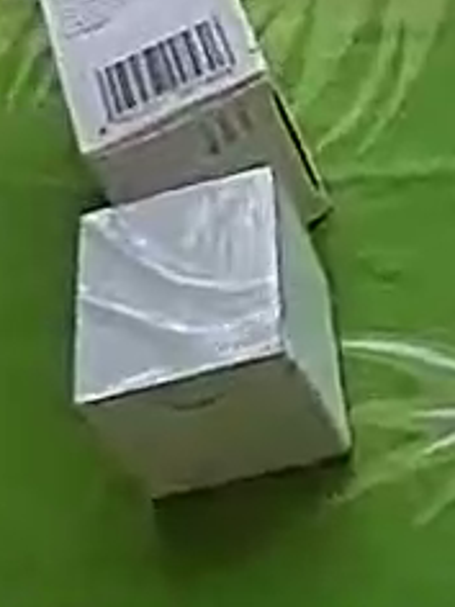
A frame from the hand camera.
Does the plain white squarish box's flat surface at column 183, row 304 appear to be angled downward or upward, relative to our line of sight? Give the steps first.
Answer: Normal (right, down, forward): [-0.36, -0.58, -0.73]
Result: up
